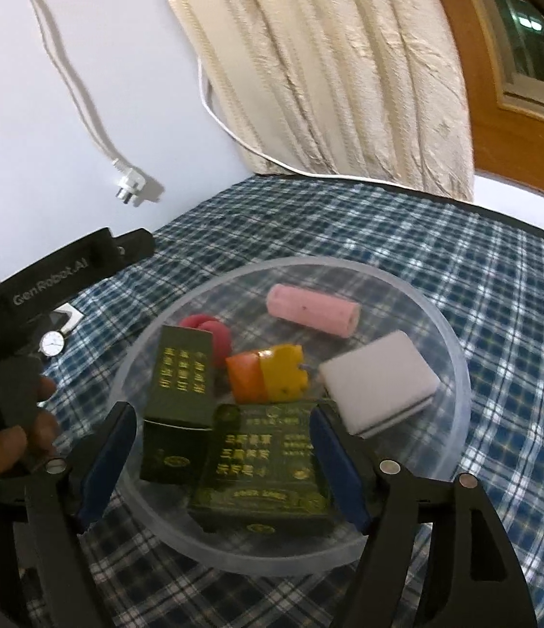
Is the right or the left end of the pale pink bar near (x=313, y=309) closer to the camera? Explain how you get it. Ends: right (x=358, y=322); left (x=267, y=297)
Axis, left to right (right, down, forward): (0.82, 0.25, -0.51)
Result: right
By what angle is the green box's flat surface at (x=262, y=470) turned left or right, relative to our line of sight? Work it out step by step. Normal (right, down, forward): (-0.19, -0.80, -0.57)
Result: 11 degrees left
